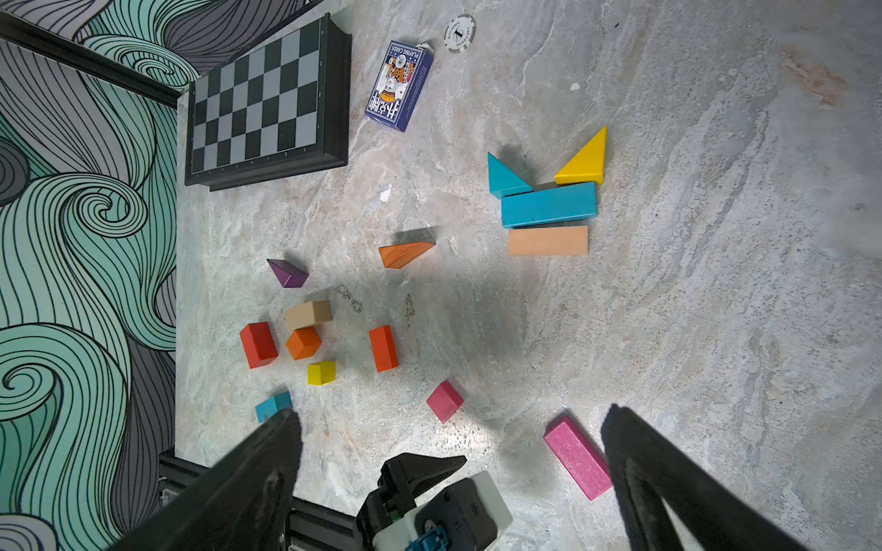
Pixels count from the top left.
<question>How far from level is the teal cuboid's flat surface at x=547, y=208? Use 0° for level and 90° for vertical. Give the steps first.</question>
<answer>Normal (right, down, forward): (-0.40, -0.07, -0.91)
Up: (-0.45, -0.06, -0.89)
Result: 3 degrees</answer>
